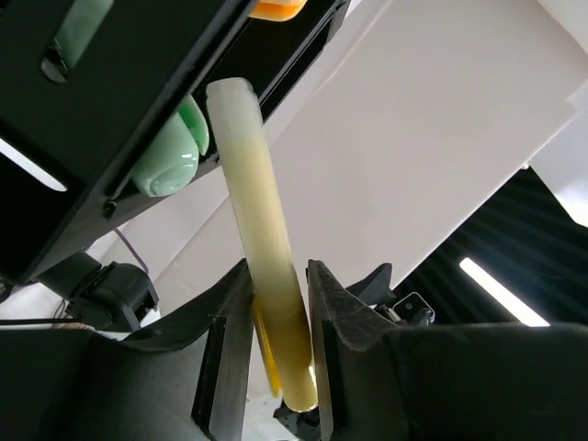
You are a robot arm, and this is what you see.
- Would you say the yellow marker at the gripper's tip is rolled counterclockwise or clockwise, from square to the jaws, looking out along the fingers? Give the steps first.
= Ends: upper (x=224, y=79); lower (x=308, y=410)
Axis, lower to upper (right, down, forward): x=-0.23, y=-0.96, z=-0.16
Fingers: x=0.00, y=-0.77, z=0.64
Result: Counterclockwise
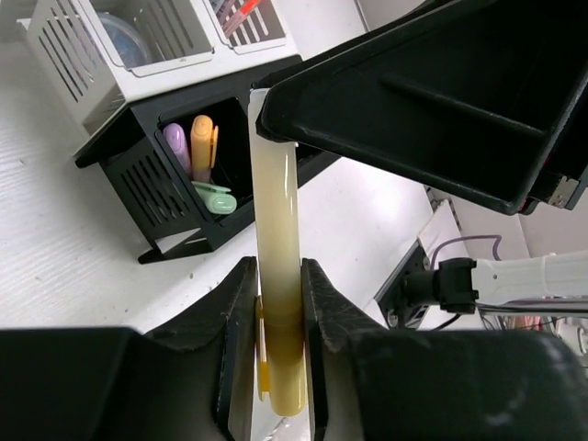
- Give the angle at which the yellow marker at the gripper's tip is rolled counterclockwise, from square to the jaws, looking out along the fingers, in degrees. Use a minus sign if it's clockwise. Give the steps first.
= Ends: upper (x=270, y=89); lower (x=289, y=416)
Axis, lower to upper (right, down, forward): x=-0.04, y=-0.97, z=-0.22
Fingers: x=0.00, y=-0.77, z=0.64
Result: 2
